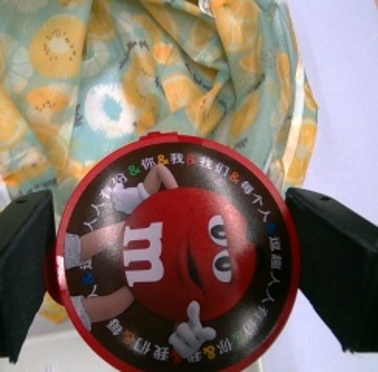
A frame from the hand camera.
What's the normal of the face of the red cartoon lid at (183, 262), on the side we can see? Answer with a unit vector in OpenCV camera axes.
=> x=0.20, y=-0.06, z=-0.98
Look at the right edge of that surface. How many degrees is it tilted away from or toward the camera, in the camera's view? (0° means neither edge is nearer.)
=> 10 degrees away from the camera
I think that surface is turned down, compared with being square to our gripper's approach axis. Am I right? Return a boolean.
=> False
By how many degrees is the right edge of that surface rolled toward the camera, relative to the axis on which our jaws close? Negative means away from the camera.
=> -3
